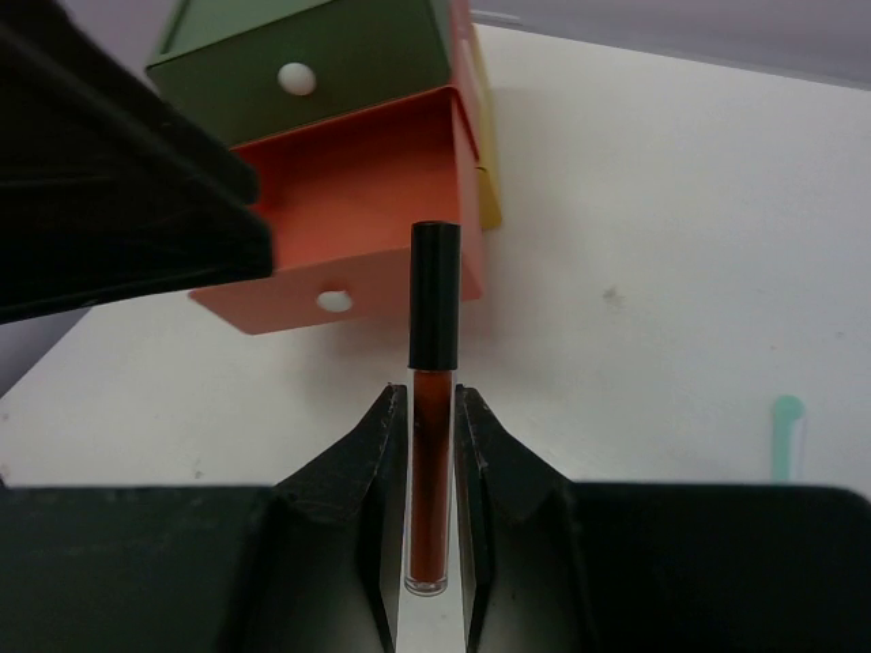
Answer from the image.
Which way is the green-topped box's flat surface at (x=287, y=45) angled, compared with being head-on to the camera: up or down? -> Down
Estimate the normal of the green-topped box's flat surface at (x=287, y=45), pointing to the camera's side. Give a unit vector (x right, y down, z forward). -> x=0.01, y=0.84, z=-0.54
